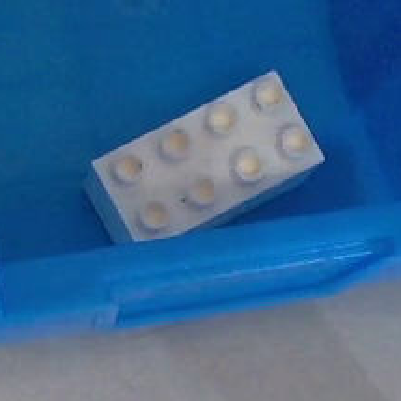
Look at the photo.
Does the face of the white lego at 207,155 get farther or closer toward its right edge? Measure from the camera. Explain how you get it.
Normal (right, down, forward): x=0.25, y=-0.37, z=-0.89
Result: Farther.
